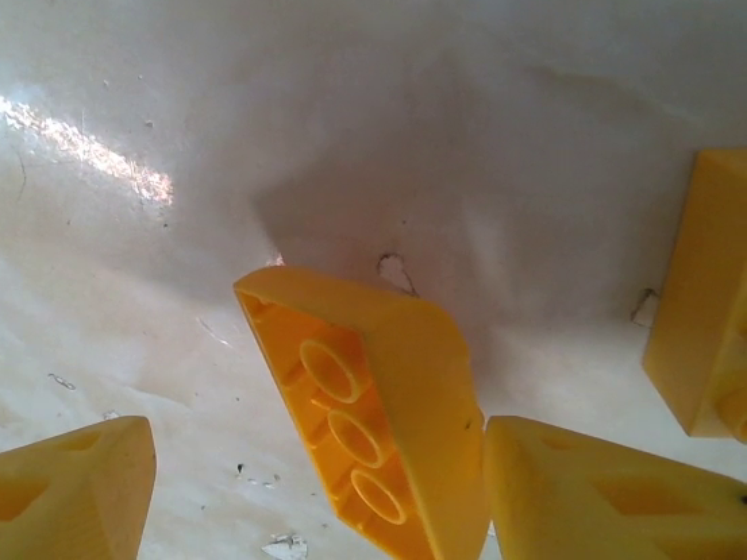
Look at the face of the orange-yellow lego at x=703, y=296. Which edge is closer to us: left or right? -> right
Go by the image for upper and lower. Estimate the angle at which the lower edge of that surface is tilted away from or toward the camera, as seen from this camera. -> away by 5 degrees
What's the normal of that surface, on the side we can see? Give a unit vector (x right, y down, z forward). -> (-1.00, 0.02, -0.03)
